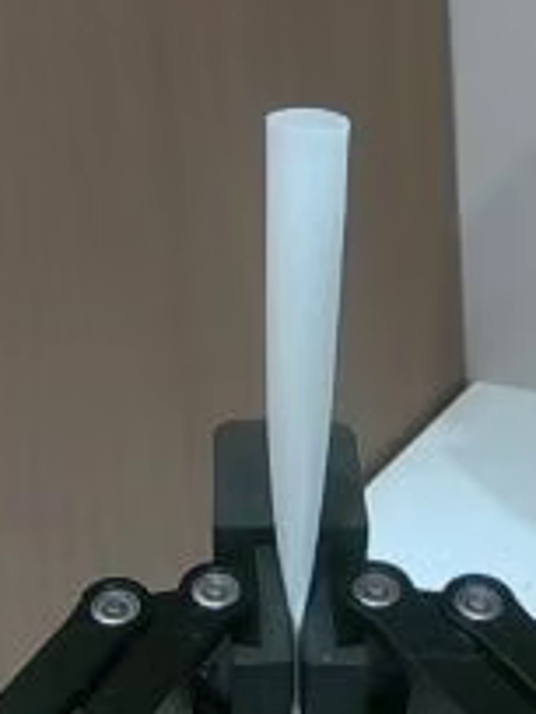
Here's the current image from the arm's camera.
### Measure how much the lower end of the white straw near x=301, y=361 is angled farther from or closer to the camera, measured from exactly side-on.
Farther by 17 degrees.

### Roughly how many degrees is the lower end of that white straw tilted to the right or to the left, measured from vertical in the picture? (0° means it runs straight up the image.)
Left by 1 degree.

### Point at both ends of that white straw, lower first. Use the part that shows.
x=295, y=624 and x=307, y=109

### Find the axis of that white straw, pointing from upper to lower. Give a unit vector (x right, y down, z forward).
[-0.02, 0.96, 0.29]

